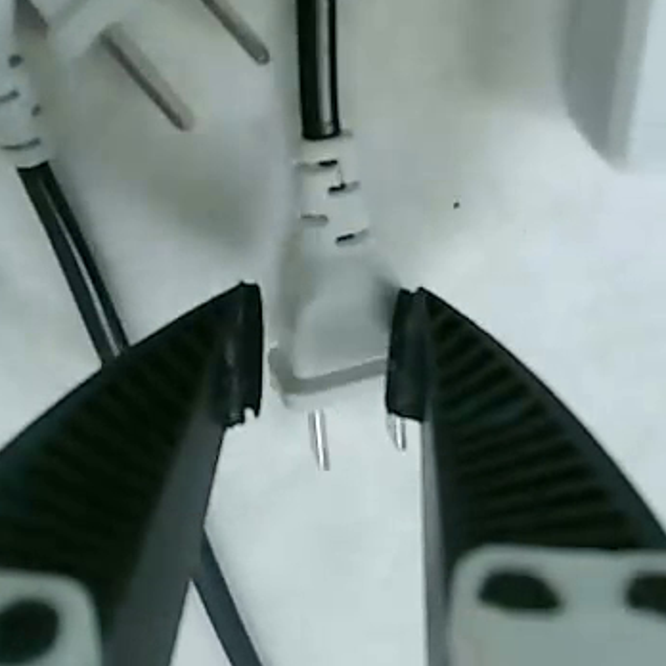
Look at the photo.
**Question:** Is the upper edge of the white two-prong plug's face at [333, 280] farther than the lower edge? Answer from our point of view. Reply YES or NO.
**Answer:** NO

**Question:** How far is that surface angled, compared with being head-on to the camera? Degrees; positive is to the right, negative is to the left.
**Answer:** 6

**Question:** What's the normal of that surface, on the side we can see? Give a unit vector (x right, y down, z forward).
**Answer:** x=0.09, y=0.44, z=-0.90

